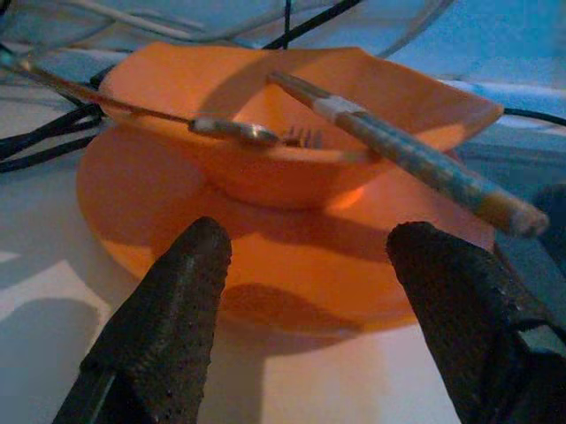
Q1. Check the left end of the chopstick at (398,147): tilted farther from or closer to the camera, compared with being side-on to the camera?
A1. Farther from the camera

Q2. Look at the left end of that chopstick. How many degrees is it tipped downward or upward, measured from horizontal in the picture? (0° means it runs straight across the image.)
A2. 31° upward

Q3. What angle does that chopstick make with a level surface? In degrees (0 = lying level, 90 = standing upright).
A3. 8°

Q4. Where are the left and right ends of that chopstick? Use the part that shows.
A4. (272,71) and (541,234)

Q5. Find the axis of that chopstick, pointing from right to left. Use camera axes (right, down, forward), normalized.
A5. (-0.25, -0.47, 0.85)

